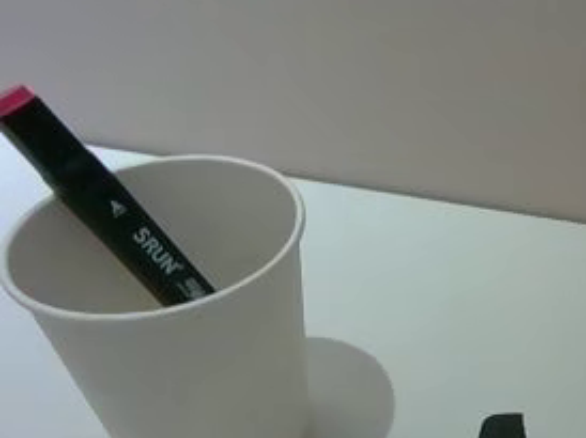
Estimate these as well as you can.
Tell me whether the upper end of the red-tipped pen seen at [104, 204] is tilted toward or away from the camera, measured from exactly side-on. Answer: Toward
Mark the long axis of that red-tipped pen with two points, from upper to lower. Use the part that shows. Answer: [5, 91] and [192, 305]
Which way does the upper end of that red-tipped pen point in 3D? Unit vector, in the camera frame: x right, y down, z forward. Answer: (-0.53, -0.78, -0.34)
